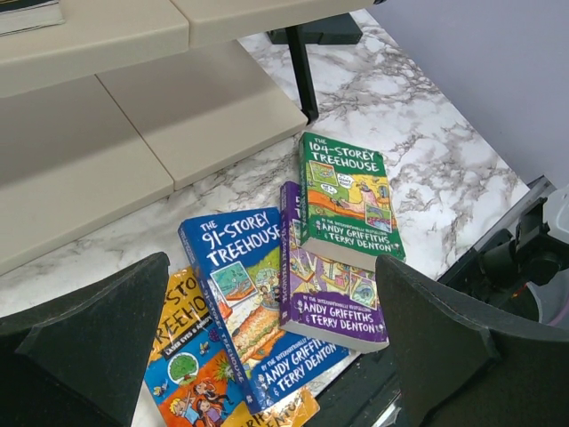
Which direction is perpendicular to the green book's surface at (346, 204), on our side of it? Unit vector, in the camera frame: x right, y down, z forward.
x=0.40, y=-0.59, z=-0.70

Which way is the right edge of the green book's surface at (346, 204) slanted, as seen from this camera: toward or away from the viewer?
Away.

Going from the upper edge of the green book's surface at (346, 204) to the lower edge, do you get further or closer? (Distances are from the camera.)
Closer.

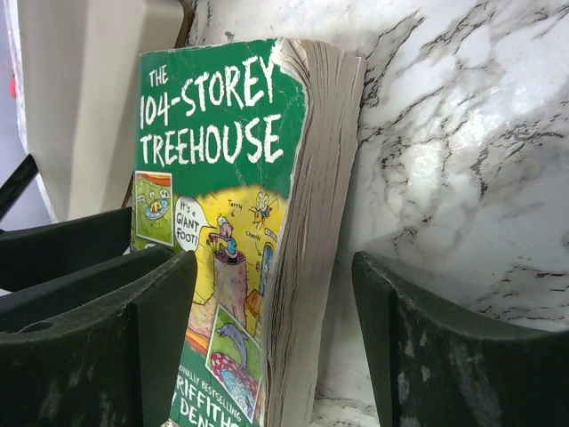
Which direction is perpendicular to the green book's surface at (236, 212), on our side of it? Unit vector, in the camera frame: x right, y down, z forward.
x=-0.70, y=0.11, z=-0.70

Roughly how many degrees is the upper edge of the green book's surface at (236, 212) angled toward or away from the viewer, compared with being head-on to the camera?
Toward by 10 deg.

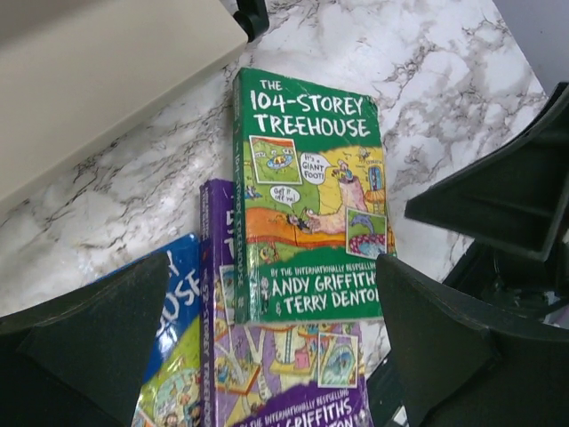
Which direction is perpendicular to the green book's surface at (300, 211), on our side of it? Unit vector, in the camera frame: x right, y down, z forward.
x=0.46, y=-0.31, z=-0.83

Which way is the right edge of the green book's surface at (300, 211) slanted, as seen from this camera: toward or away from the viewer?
Away.

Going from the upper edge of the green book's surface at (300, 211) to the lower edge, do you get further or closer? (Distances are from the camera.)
Closer.

